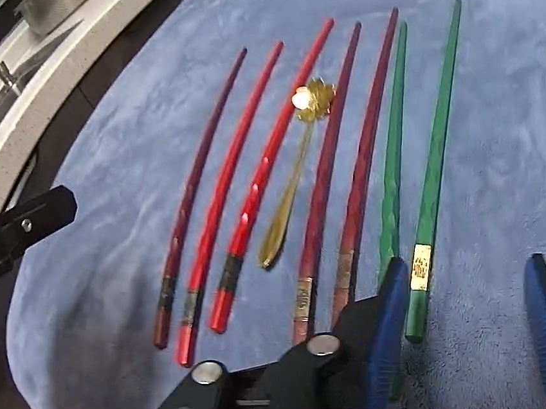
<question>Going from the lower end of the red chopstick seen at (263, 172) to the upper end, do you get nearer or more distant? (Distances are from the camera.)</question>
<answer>More distant</answer>
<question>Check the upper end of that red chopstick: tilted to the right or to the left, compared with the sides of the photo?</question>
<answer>Right</answer>
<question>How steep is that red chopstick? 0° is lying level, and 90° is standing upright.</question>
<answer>0 degrees</answer>
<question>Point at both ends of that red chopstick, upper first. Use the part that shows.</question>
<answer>(331, 18) and (217, 332)</answer>
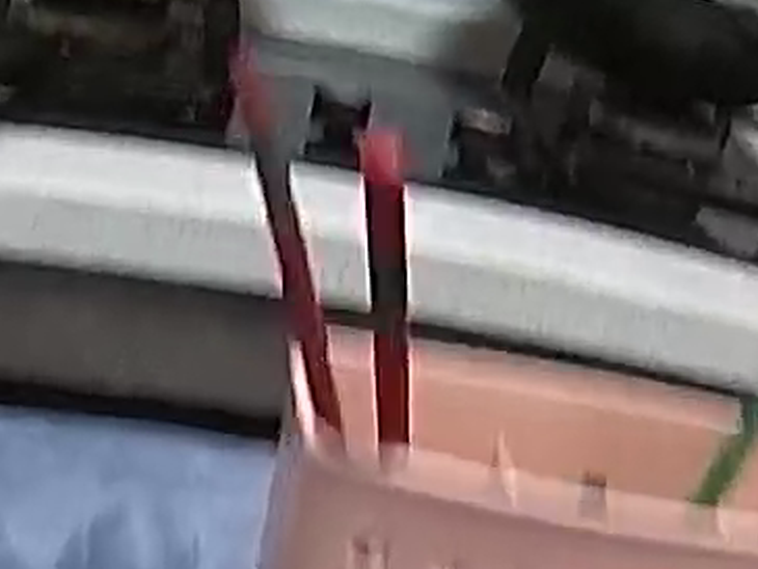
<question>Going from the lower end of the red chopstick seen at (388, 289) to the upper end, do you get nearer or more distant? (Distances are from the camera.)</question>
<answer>Nearer</answer>
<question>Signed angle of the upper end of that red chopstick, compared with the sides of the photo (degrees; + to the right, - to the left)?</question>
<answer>-2</answer>
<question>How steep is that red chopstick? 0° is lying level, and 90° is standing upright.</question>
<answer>60 degrees</answer>
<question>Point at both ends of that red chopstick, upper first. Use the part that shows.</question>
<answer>(380, 127) and (394, 451)</answer>
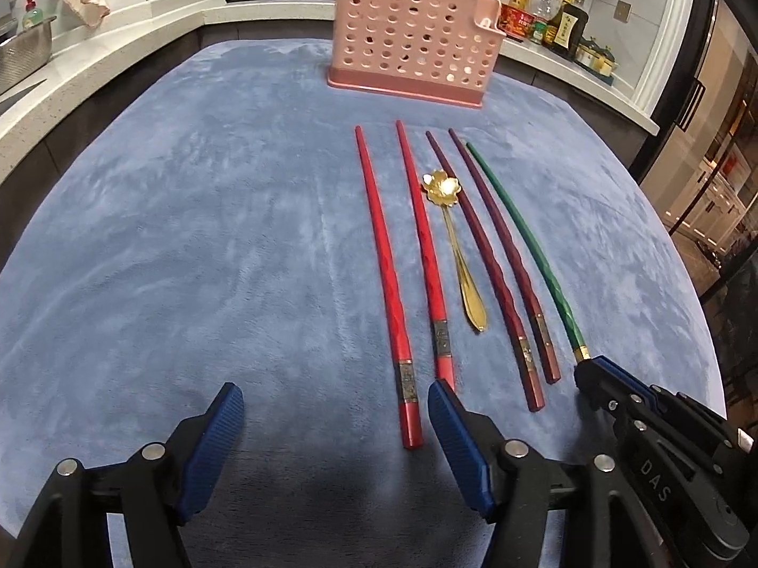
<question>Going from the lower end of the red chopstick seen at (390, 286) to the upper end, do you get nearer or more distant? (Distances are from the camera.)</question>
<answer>More distant</answer>
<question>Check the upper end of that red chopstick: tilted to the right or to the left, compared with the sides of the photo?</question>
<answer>Left</answer>
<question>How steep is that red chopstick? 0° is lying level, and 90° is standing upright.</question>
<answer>0 degrees</answer>
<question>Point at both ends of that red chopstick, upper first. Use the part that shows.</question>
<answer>(357, 126) and (413, 448)</answer>
